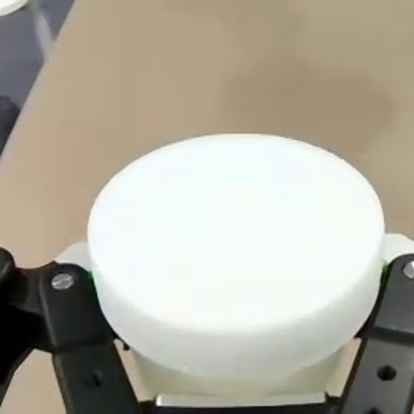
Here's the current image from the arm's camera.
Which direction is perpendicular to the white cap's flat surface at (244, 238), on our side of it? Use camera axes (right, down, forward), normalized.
x=-0.08, y=-0.72, z=-0.69

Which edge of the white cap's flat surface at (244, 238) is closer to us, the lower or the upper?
lower

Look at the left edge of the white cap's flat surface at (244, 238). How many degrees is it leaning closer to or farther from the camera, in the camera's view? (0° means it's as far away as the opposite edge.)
3° farther

